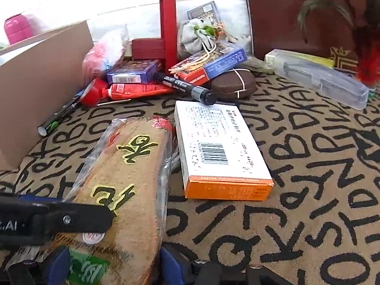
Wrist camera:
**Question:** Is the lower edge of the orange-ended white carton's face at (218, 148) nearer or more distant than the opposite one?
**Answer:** nearer

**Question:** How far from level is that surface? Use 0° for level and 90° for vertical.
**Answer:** 8 degrees

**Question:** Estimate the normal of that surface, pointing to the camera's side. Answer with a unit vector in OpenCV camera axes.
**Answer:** x=0.06, y=-0.80, z=-0.59

